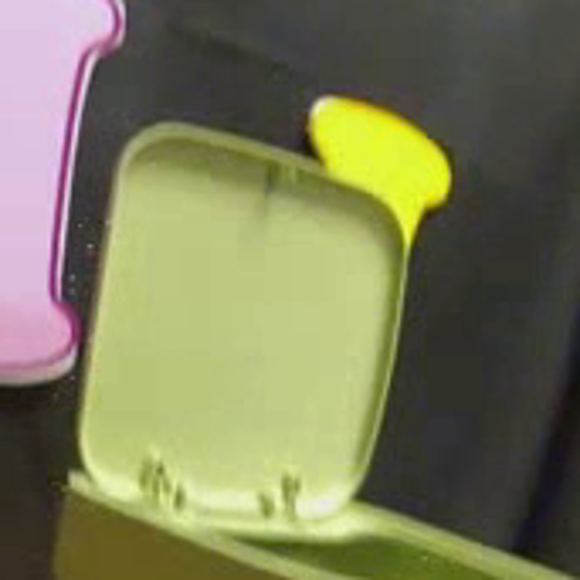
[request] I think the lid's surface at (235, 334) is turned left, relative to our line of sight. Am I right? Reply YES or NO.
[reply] NO
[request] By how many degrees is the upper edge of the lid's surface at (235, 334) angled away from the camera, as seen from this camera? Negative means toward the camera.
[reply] -7
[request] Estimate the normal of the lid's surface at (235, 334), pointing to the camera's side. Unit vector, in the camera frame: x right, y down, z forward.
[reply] x=0.65, y=0.06, z=-0.76
